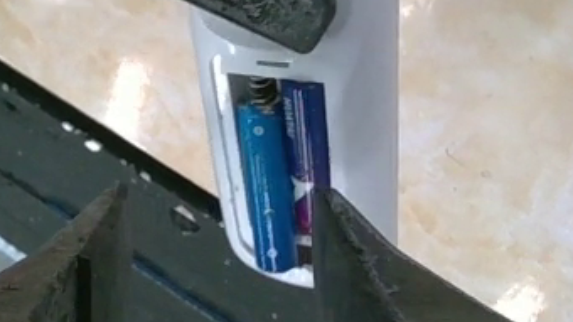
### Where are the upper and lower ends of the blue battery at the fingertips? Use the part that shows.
x=258, y=102 and x=277, y=271

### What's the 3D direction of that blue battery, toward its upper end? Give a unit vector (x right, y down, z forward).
(-0.08, -0.84, -0.53)

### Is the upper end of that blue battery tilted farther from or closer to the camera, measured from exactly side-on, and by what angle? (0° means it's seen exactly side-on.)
34 degrees closer

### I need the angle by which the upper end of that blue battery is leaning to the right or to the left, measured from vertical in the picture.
6 degrees left

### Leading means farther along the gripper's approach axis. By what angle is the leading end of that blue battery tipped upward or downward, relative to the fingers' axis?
67 degrees up

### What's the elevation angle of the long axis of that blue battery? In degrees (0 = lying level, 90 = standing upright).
3 degrees

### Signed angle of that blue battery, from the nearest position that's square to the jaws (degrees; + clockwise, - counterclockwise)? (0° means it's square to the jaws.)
-7

